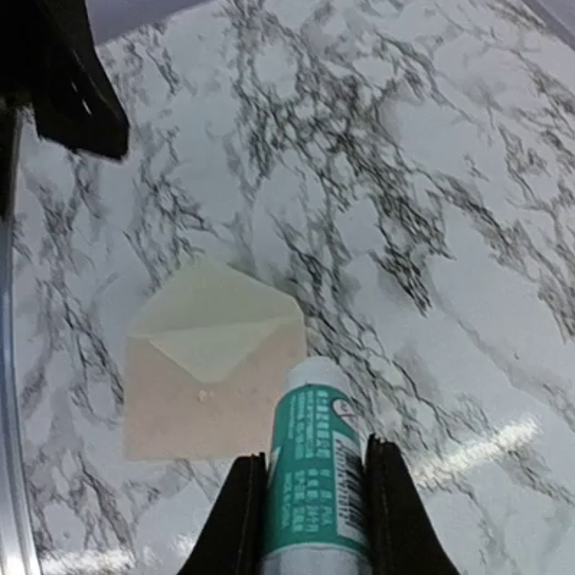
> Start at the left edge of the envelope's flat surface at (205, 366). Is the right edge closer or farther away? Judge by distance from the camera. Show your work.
Normal (right, down, forward): (-0.19, -0.40, -0.90)
Result: Closer.
